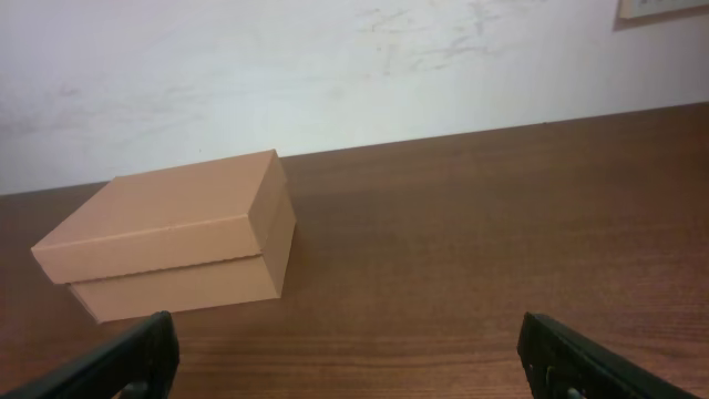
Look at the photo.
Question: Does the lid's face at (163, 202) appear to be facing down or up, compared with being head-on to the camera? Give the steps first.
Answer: Normal (right, down, forward): x=-0.17, y=-0.84, z=-0.51
Result: Up

